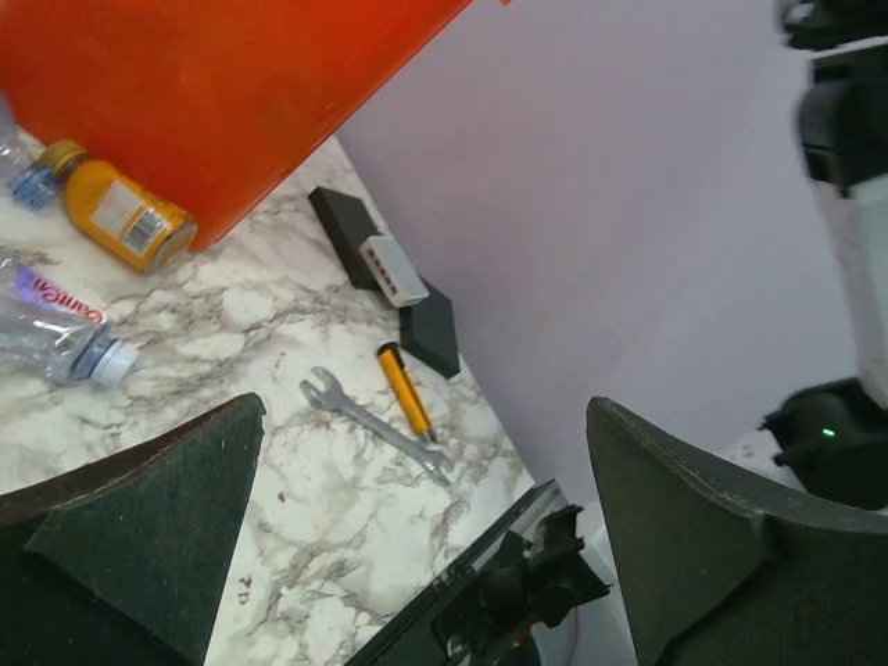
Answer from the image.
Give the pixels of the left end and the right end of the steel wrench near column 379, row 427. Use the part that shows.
column 303, row 378 and column 454, row 476
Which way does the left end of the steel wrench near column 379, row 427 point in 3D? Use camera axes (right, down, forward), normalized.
[-0.67, -0.56, -0.49]
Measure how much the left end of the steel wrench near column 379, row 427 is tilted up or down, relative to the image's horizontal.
up by 33°
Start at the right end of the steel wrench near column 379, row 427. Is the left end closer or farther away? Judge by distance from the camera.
closer
